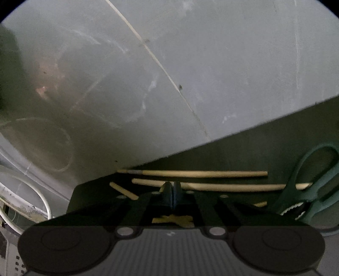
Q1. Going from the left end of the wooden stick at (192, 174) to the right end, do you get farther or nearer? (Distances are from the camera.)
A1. nearer

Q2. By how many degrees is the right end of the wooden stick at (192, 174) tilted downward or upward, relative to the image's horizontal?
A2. downward by 1 deg

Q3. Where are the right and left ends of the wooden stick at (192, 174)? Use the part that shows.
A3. (267, 173) and (117, 170)

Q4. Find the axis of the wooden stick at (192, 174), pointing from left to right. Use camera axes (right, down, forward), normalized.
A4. [0.76, -0.12, -0.64]

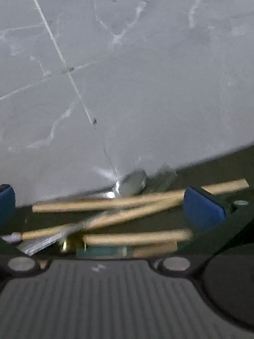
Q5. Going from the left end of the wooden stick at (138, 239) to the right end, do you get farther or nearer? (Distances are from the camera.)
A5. nearer

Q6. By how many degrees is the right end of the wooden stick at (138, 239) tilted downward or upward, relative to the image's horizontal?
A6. upward by 4 deg

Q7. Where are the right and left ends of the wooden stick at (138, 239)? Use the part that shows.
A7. (192, 234) and (83, 241)

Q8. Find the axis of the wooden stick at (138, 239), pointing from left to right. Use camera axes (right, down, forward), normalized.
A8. [0.96, -0.12, -0.25]

